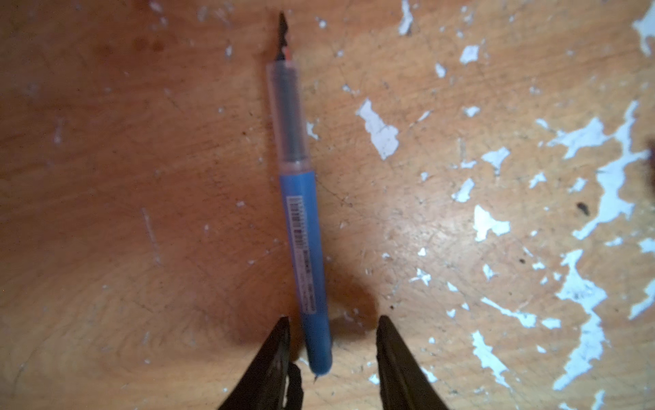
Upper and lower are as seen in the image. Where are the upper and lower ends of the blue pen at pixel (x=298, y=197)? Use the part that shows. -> (x=273, y=12) and (x=322, y=375)
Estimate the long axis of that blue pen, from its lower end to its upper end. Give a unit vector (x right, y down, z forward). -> x=-0.12, y=-0.97, z=-0.21
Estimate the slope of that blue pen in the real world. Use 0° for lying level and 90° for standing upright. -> 4°
